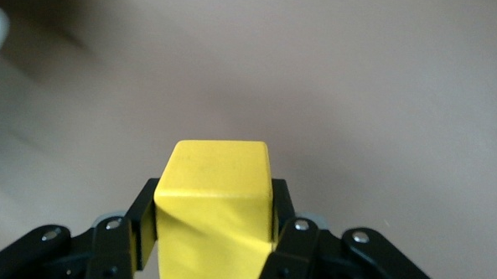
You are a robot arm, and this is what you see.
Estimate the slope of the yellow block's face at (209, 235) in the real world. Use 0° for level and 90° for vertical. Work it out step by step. Normal (right, down, forward): (-0.01, 0.35, -0.94)
Up: (-0.07, 0.35, -0.94)
Result: 3°
